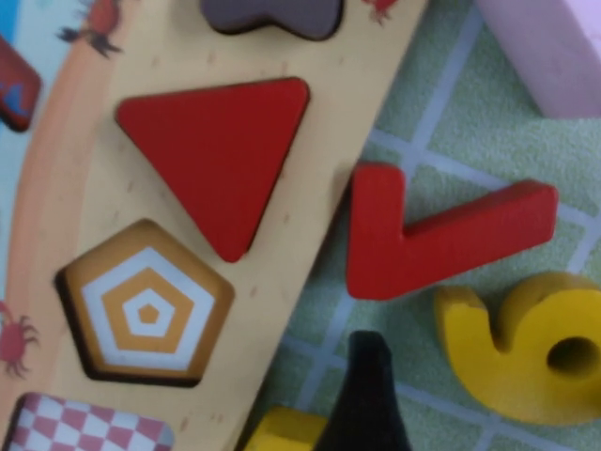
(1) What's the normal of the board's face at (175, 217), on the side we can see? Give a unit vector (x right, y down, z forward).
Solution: (-0.06, 0.18, -0.98)
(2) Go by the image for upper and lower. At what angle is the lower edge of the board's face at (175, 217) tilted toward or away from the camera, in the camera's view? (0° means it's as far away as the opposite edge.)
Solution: 10 degrees away from the camera.
